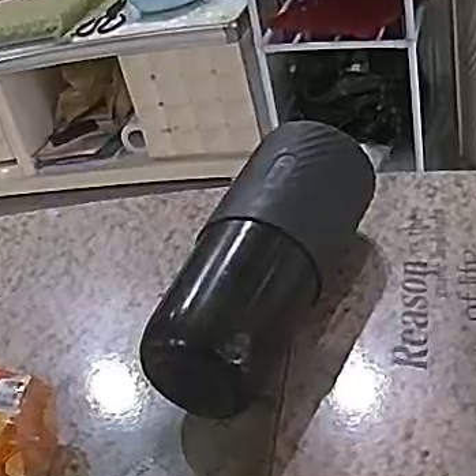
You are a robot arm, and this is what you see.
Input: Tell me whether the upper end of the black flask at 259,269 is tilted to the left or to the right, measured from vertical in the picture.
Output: to the right
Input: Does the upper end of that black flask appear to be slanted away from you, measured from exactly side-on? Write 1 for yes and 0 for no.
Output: 1
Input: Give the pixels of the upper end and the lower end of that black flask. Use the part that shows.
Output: 350,135 and 172,406
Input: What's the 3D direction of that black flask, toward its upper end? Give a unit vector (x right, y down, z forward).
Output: x=0.46, y=-0.68, z=0.57
